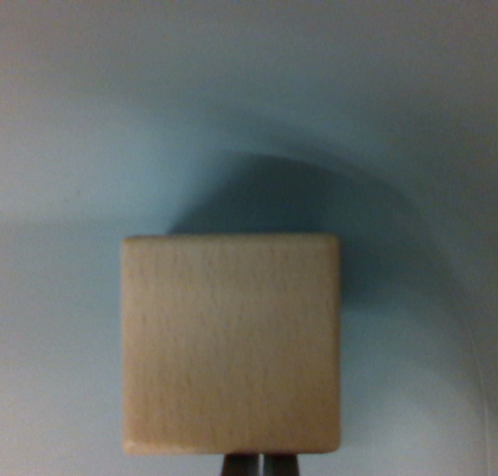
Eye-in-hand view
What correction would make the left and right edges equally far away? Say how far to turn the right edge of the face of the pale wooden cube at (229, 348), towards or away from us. turn it 5 degrees away from us
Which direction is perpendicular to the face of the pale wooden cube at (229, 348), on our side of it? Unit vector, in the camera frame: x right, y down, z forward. (-0.05, 0.00, -1.00)
